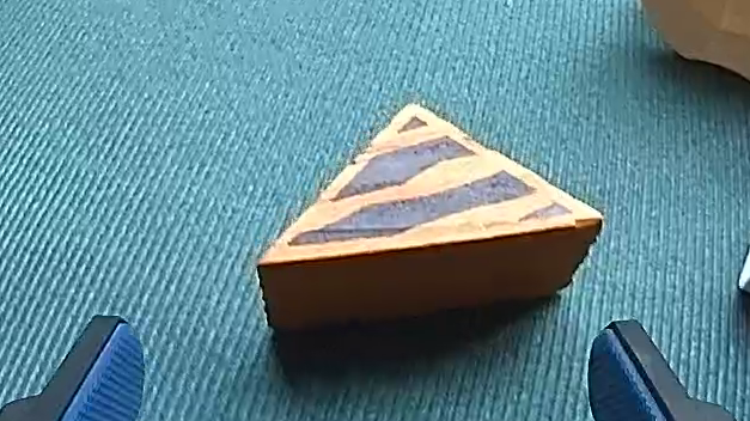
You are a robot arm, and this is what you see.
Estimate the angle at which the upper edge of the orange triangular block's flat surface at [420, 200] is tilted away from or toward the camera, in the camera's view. Away by 31 degrees
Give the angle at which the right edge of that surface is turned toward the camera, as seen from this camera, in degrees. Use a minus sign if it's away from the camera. -5
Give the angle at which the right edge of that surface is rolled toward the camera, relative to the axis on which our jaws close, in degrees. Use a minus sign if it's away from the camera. 0
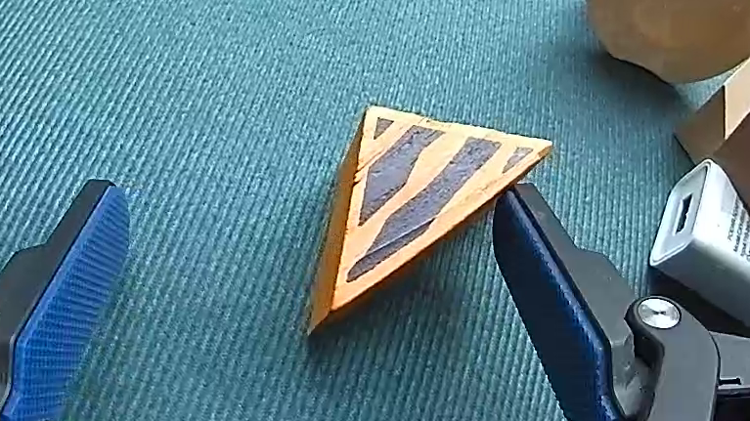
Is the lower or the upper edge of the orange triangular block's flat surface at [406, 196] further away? Upper
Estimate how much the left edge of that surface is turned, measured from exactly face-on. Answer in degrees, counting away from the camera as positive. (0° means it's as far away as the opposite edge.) -11
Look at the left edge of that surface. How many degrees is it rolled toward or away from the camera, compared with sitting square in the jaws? Toward by 1 degree
